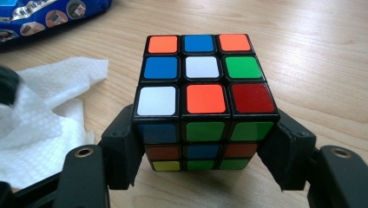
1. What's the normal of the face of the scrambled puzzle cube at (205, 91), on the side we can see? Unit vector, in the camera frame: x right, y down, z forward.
[0.00, -0.56, -0.83]
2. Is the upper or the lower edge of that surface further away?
Upper.
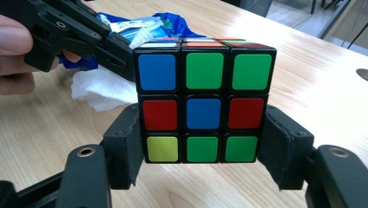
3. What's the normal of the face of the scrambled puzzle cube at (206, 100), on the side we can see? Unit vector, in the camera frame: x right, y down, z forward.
[0.01, 0.37, -0.93]
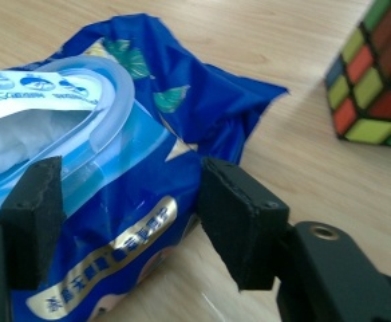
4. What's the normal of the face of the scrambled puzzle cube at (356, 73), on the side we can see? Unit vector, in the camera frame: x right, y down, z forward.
[-0.98, -0.16, -0.10]
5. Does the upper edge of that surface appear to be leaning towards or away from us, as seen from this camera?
Away.
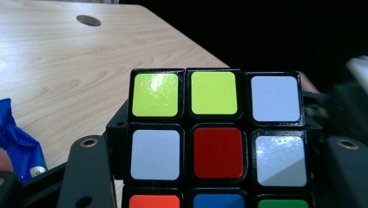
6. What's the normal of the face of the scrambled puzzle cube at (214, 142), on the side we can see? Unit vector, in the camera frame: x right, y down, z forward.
[-0.06, -0.15, -0.99]
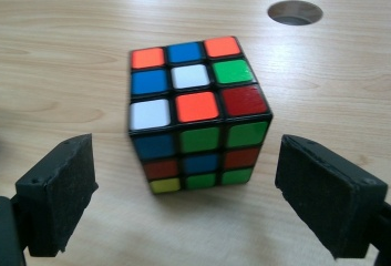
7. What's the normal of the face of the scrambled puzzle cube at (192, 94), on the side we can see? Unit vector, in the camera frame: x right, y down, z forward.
[-0.01, -0.55, -0.83]
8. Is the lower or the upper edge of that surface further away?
Upper.
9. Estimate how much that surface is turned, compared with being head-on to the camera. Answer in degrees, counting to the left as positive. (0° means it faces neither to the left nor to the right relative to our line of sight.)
2
